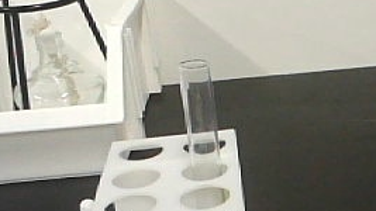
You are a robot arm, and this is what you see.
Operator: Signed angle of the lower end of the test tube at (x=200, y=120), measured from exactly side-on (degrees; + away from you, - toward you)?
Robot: 31
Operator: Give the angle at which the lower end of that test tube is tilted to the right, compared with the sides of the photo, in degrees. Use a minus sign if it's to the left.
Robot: 6
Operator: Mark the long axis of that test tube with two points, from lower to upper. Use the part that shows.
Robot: (x=206, y=179) and (x=193, y=59)
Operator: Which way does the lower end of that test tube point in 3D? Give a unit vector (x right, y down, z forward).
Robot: x=0.09, y=0.87, z=0.49
